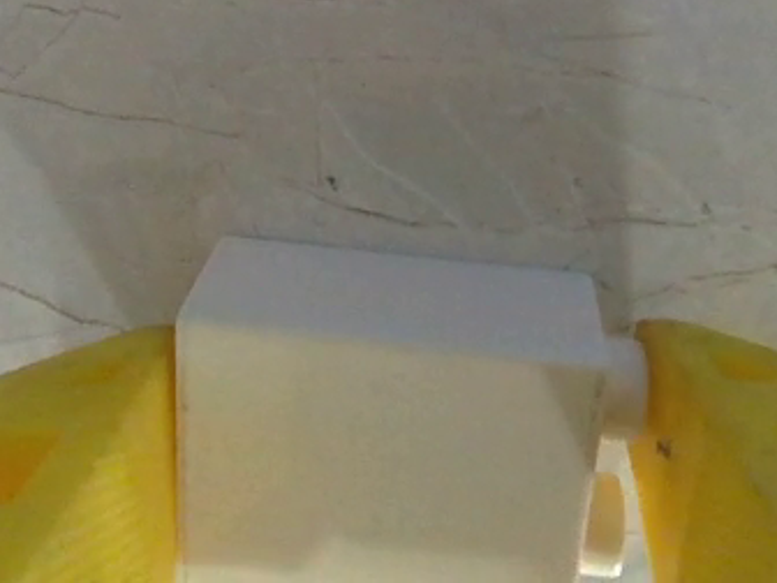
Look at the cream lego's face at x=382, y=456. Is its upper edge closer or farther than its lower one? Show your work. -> Normal (right, down, forward): x=-0.07, y=0.47, z=-0.88
Result: closer
